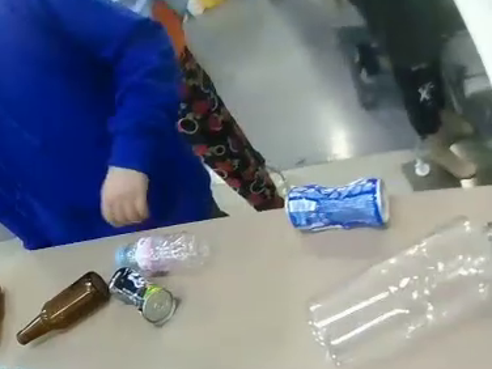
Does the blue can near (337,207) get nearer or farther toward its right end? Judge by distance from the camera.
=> Nearer.
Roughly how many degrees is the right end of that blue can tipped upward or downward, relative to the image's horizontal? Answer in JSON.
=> {"direction": "up", "degrees": 5}
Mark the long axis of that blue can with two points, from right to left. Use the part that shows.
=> (388,203) and (286,211)
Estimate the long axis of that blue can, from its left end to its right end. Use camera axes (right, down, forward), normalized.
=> [0.84, -0.14, -0.52]
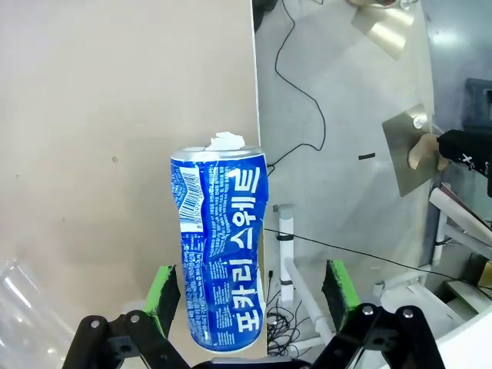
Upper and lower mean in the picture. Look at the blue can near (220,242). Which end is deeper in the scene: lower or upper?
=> Lower.
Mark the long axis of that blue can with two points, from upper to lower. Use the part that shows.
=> (217,132) and (227,352)
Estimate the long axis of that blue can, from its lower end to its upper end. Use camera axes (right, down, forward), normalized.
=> [-0.01, -0.97, -0.23]
